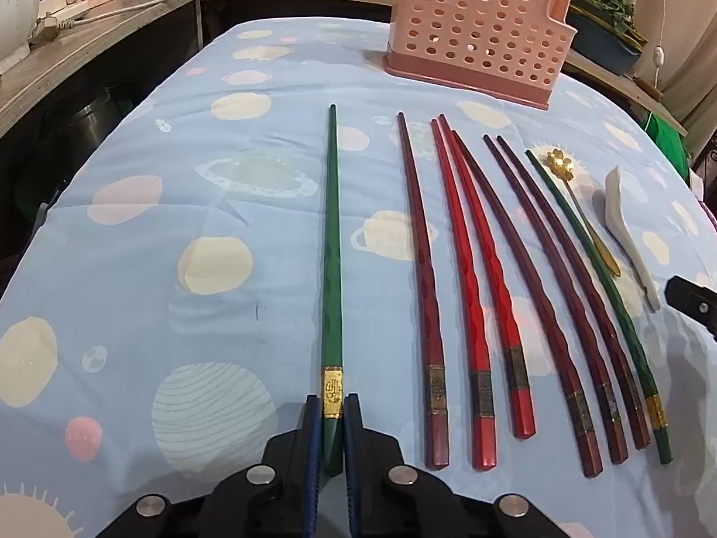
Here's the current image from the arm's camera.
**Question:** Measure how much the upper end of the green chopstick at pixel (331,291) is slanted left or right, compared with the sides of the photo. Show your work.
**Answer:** Ends: upper (331,105); lower (332,477)
Result: 0 degrees

